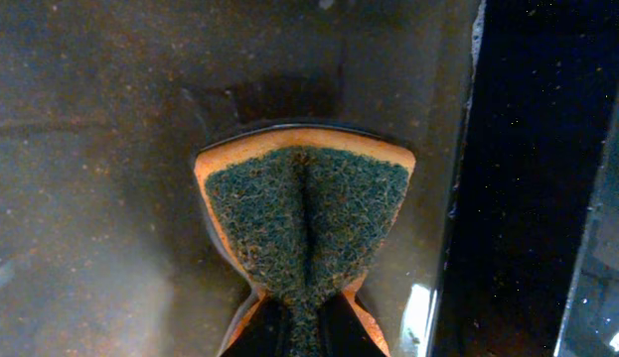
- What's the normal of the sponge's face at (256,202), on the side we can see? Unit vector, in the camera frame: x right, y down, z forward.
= [0.14, -0.08, -0.99]
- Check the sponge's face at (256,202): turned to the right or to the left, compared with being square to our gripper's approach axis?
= to the right
